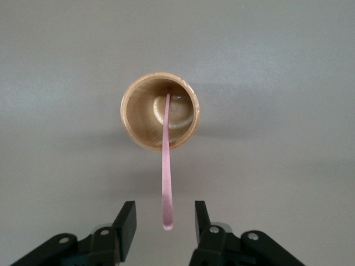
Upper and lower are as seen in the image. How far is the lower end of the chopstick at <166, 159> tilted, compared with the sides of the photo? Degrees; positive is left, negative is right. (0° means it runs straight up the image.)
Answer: -1
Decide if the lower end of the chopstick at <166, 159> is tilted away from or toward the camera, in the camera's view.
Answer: Toward.
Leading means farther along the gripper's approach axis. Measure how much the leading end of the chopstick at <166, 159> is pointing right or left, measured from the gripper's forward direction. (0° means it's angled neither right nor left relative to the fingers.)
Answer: 3 degrees left.
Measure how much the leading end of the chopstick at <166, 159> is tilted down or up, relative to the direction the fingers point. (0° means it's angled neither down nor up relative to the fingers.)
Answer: 31 degrees up.
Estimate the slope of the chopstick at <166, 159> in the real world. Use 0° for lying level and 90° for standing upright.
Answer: 60 degrees.
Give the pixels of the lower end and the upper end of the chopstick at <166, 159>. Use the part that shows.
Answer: <167, 230> and <165, 93>
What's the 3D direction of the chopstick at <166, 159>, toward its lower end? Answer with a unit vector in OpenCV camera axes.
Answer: (0.05, 0.61, -0.79)
